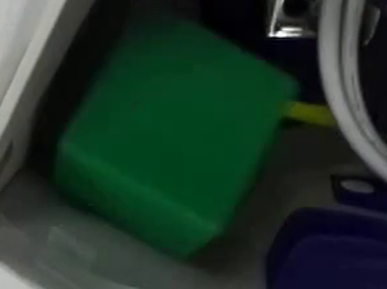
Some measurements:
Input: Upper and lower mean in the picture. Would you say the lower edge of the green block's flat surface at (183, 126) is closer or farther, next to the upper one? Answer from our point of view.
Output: Closer.
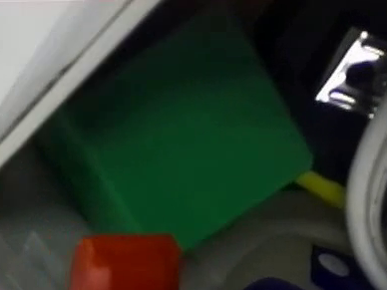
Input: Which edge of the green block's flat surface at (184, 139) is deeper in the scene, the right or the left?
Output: Right.
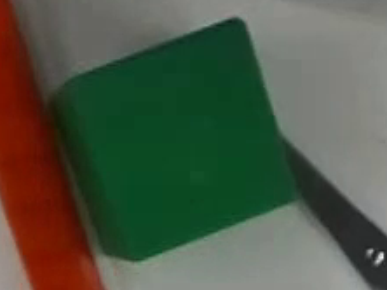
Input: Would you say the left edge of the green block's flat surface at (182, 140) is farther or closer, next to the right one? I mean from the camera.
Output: Closer.
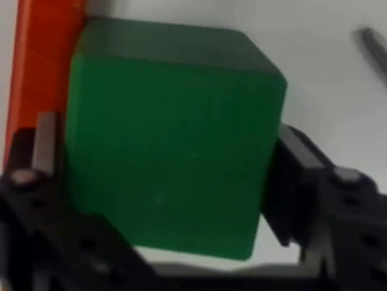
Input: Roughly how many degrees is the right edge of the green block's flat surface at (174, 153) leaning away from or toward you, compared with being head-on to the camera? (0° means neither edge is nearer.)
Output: Away by 6°.
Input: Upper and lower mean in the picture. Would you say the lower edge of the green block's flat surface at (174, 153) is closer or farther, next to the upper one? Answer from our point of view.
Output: Farther.
